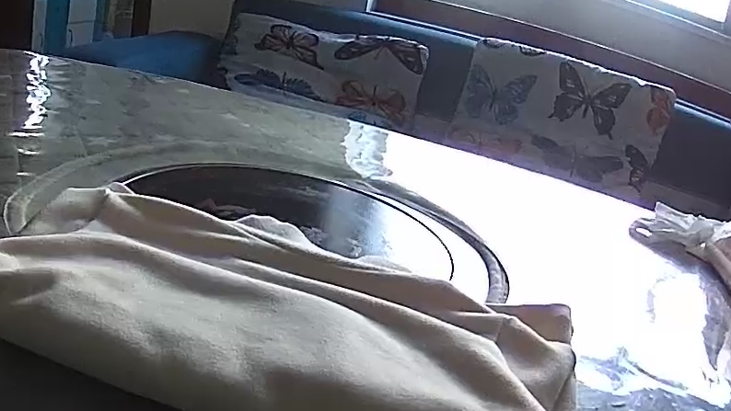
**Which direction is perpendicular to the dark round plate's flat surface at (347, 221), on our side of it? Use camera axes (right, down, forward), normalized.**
[0.20, -0.93, -0.31]

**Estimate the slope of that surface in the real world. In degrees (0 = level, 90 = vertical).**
1 degree

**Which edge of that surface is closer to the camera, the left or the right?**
left

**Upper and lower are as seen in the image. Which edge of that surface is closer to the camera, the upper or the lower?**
lower

